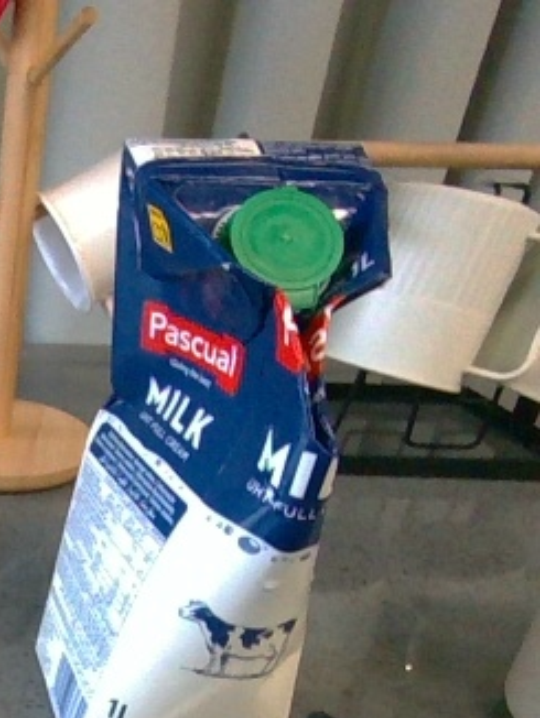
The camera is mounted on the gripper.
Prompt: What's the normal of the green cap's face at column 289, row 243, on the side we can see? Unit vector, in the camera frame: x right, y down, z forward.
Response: (0.26, -0.56, -0.79)

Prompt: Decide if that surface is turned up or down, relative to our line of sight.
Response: Up.

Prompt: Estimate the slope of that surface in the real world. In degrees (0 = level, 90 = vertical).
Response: 39 degrees.

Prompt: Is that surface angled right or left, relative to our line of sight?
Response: Right.

